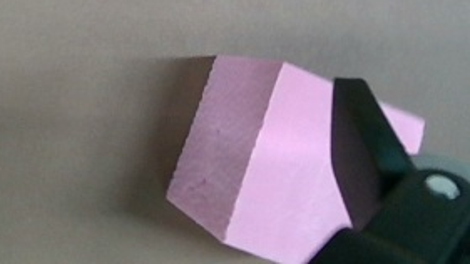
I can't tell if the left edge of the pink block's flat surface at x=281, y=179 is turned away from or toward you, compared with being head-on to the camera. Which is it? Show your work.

Normal (right, down, forward): [0.37, 0.14, -0.92]
Result: Toward me.

